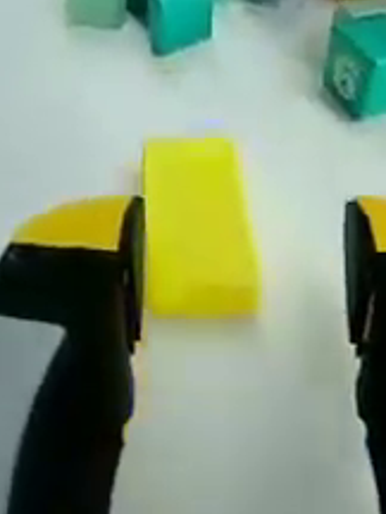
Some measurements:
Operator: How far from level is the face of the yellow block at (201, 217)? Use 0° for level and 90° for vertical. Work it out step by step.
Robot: Normal (right, down, forward): [-0.03, -0.54, -0.84]
Up: [-0.02, -0.55, -0.84]
Result: 1 deg
